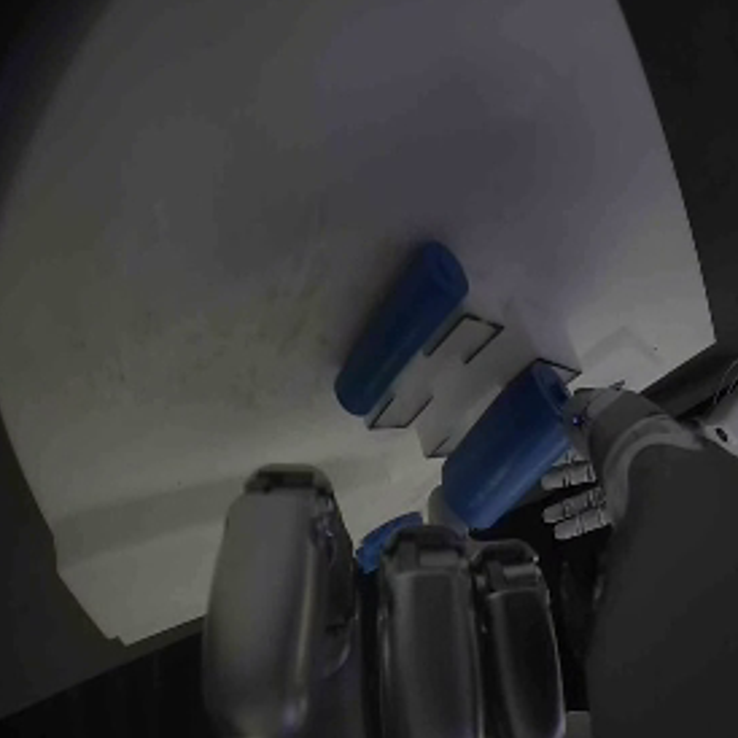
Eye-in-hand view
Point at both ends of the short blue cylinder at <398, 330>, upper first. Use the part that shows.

<454, 256> and <347, 409>

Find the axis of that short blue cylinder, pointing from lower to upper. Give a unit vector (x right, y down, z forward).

x=0.46, y=-0.58, z=-0.67

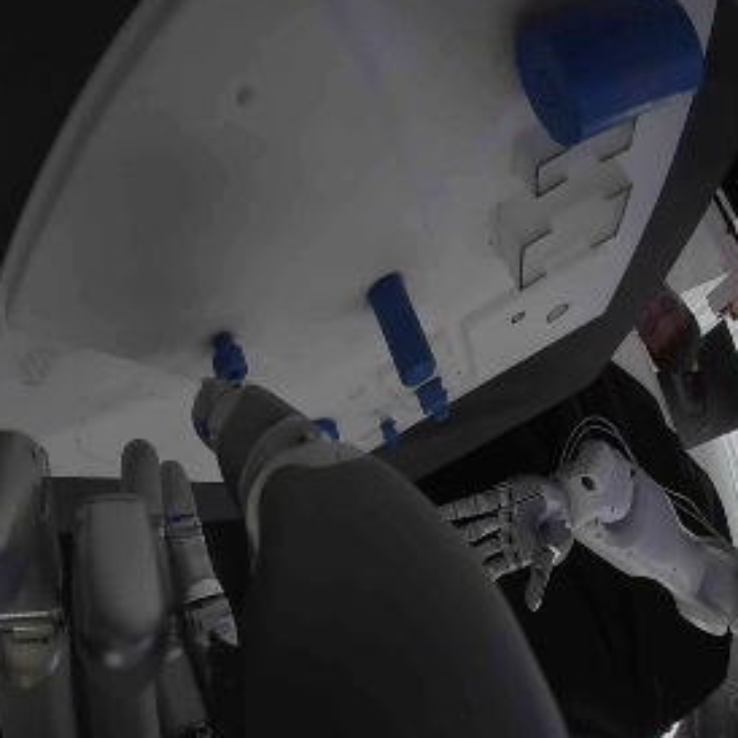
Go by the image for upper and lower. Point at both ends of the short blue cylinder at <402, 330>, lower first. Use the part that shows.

<422, 383> and <380, 279>

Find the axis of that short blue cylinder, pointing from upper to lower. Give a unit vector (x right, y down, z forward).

x=0.38, y=0.86, z=-0.34

